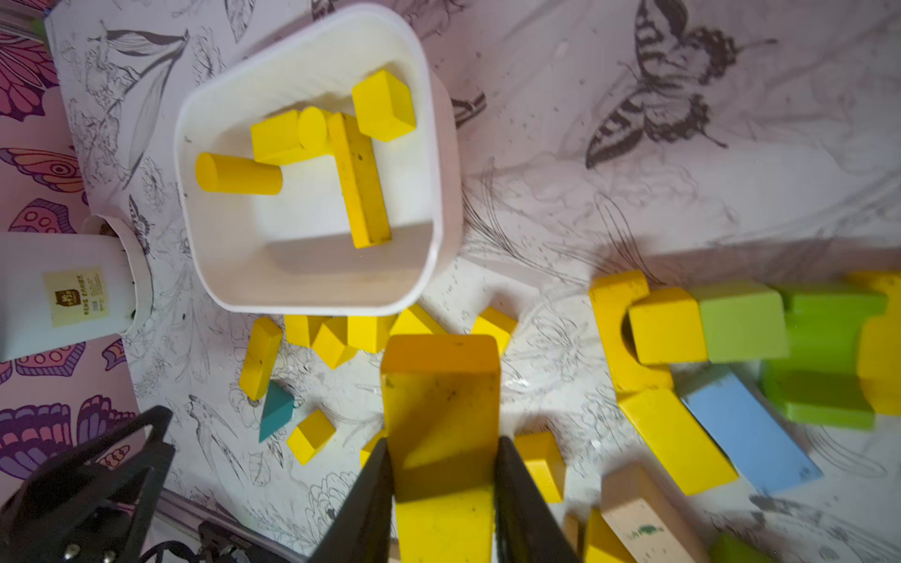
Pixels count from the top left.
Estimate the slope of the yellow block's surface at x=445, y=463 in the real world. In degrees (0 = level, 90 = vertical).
26°
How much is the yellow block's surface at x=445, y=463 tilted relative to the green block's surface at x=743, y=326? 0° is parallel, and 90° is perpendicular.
27°
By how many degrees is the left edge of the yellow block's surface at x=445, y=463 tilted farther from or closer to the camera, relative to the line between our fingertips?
0°
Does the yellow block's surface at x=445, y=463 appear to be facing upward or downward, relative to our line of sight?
Down
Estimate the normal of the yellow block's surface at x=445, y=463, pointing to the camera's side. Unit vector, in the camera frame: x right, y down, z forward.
x=0.02, y=0.34, z=-0.94
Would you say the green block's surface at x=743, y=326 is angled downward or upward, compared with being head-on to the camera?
Down
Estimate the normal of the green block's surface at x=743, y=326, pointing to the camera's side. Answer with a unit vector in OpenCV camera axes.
x=-0.42, y=0.18, z=-0.89
